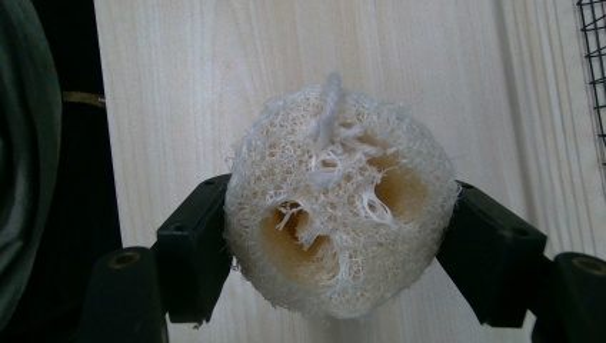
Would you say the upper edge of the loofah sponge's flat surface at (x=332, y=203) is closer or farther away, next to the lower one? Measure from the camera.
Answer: Closer.
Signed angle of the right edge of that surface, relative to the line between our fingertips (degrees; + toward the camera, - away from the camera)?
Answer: -1
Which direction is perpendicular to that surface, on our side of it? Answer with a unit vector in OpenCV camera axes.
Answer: (0.02, 0.16, -0.99)
